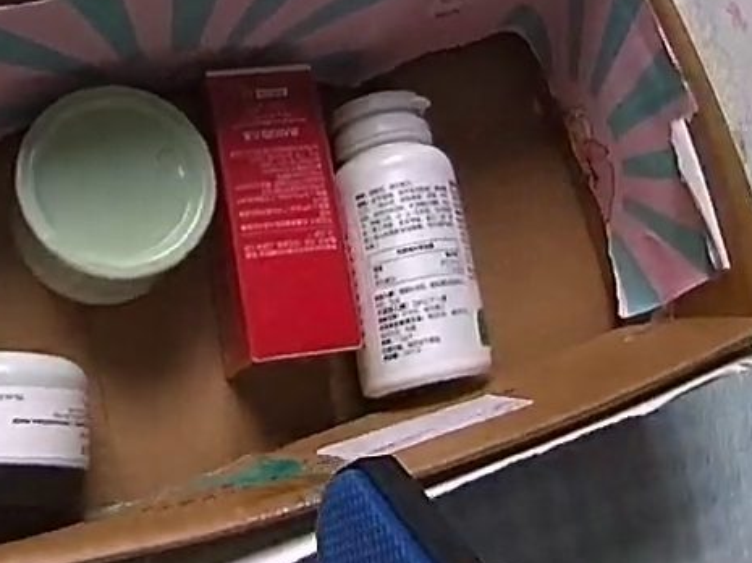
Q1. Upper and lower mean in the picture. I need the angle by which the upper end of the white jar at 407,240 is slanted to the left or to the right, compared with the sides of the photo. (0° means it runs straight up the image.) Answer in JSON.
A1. {"direction": "left", "degrees": 9}

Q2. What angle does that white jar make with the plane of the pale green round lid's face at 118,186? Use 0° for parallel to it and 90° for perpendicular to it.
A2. 2 degrees

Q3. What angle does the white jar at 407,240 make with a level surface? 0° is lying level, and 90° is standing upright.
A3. 3 degrees

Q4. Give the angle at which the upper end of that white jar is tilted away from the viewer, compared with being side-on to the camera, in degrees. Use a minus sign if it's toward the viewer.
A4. 16

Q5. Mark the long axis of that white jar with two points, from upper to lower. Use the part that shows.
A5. 380,92 and 427,389

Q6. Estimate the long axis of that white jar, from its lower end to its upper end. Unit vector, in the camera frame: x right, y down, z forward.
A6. (-0.15, -0.96, 0.24)

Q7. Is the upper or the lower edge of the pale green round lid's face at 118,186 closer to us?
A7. the lower edge

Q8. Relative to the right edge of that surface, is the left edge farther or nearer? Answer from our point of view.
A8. nearer

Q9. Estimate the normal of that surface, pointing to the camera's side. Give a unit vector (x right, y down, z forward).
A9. (0.39, -0.24, -0.89)

